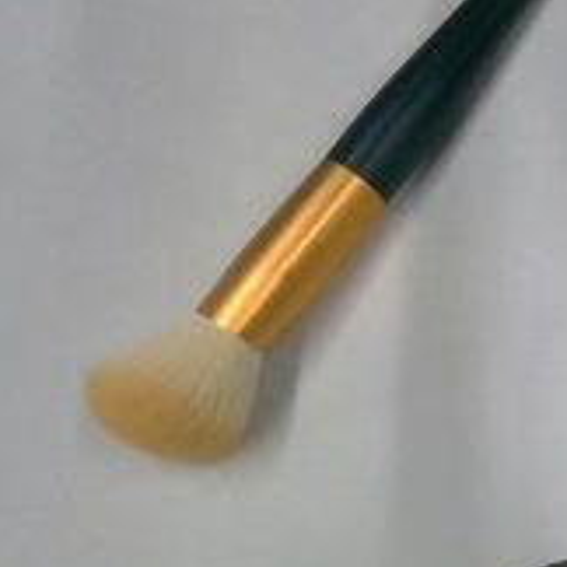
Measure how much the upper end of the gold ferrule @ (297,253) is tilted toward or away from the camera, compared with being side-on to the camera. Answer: away from the camera by 10°
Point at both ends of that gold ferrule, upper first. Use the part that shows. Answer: (360,178) and (231,331)
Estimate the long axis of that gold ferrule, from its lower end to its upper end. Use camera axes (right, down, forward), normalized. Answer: x=0.59, y=-0.79, z=0.13
